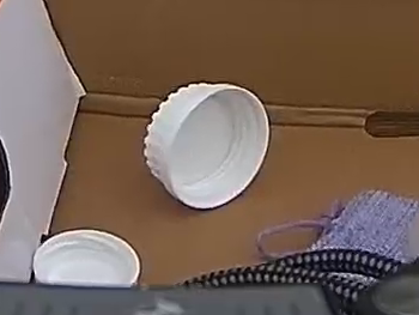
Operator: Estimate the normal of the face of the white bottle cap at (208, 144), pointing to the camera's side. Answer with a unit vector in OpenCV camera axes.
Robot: x=0.48, y=0.32, z=-0.81
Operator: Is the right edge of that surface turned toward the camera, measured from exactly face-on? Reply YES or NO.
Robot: NO
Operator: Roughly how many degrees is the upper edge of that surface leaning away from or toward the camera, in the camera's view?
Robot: 21° toward the camera.
